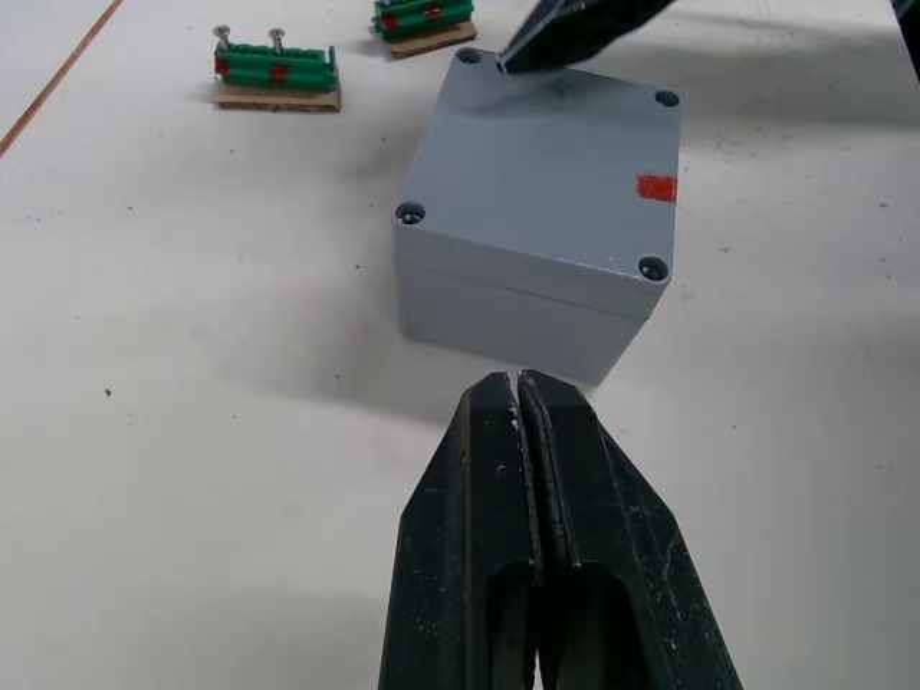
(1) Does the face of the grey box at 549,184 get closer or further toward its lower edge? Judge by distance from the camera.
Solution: Closer.
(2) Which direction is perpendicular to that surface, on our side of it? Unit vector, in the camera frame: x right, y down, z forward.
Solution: x=0.06, y=-0.48, z=-0.87
